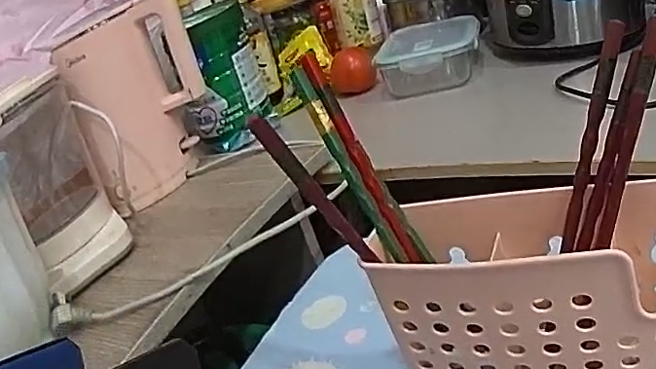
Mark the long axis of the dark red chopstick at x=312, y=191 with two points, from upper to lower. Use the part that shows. x=251, y=116 and x=375, y=265
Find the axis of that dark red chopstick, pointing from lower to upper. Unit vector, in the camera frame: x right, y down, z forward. [-0.56, -0.67, -0.49]
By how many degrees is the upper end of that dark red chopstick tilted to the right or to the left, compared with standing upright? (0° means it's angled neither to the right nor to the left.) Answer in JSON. {"direction": "left", "degrees": 17}
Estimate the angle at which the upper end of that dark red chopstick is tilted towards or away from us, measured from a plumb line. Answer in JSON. {"direction": "towards", "degrees": 9}
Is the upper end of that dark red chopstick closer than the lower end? yep
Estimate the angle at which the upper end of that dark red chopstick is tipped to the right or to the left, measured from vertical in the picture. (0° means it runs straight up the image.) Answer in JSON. {"direction": "left", "degrees": 40}
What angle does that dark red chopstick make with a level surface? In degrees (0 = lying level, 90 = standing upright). 71°
